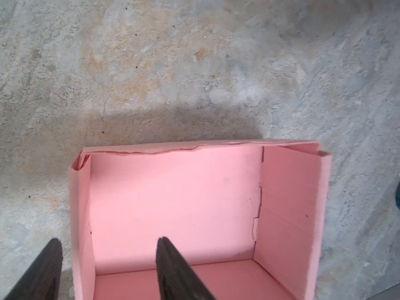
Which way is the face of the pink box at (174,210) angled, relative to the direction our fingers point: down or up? Up.
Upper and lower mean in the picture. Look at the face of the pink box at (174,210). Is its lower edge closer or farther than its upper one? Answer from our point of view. Farther.
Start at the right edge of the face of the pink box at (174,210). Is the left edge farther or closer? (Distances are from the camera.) Closer.
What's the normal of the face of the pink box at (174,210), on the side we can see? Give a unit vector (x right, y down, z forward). (0.48, 0.19, -0.86)
